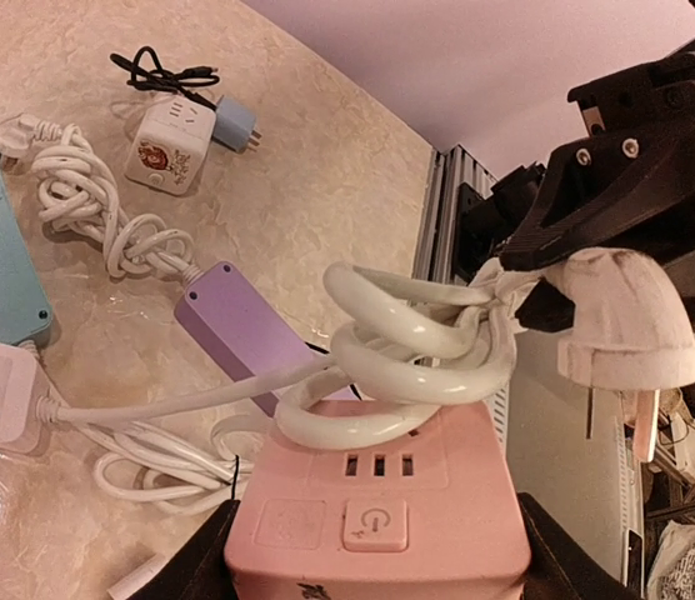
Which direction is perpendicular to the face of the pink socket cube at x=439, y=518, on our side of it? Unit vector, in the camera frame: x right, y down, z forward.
(-0.04, -0.90, -0.44)
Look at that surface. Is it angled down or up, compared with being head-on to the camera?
Up
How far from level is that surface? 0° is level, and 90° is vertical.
49°
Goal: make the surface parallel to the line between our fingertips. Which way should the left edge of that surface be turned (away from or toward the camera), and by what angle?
0°
